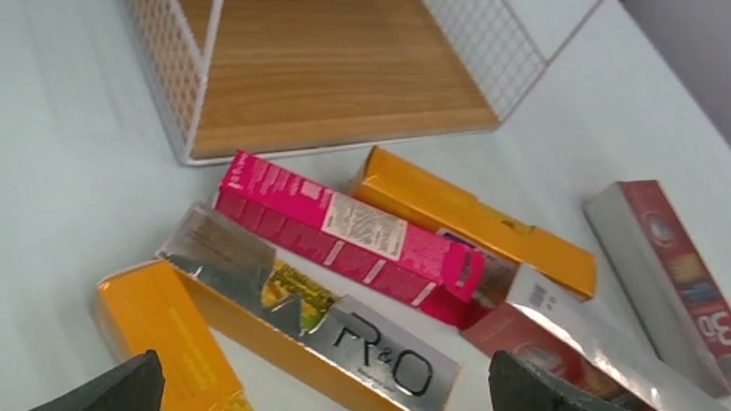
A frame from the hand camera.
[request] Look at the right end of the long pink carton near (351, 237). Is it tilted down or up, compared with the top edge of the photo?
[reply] down
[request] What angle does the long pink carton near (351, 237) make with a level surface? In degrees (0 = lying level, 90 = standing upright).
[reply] 0°
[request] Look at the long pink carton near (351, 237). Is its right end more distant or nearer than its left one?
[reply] more distant
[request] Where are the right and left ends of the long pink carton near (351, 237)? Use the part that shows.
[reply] (478, 296) and (223, 178)
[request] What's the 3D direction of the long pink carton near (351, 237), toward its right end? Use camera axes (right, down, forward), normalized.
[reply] x=0.90, y=0.42, z=0.15
